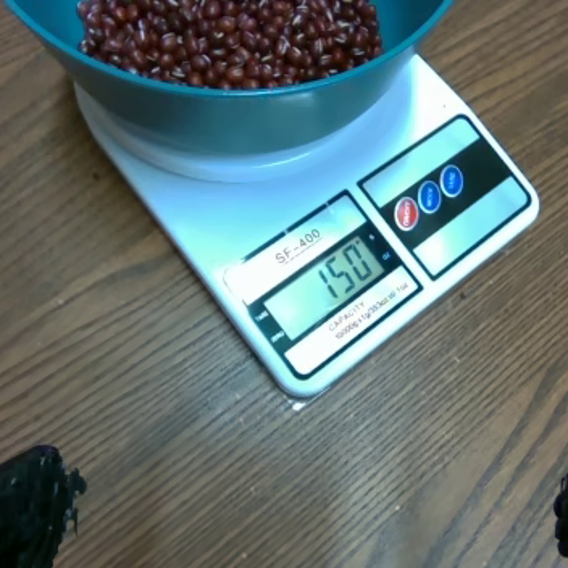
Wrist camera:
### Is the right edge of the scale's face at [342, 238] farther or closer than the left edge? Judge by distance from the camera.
farther

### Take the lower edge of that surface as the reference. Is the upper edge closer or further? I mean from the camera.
further

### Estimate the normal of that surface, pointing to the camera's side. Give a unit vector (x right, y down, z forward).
[0.08, -0.25, -0.97]

